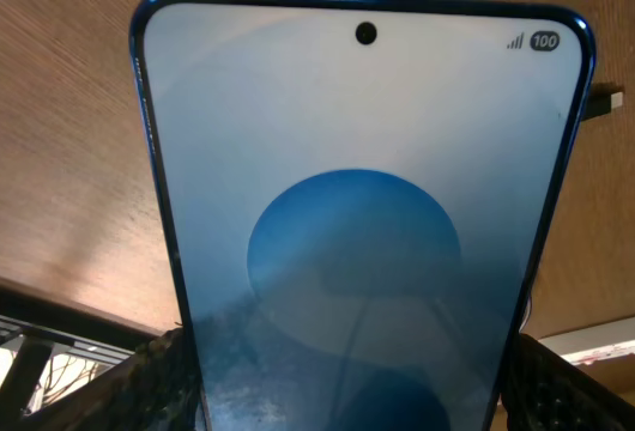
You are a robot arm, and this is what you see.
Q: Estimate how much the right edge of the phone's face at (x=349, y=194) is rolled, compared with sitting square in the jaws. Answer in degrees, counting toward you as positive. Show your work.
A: Normal (right, down, forward): x=-0.10, y=0.39, z=-0.91
Line between the fingertips: x=0.99, y=0.01, z=-0.10
Result: 0
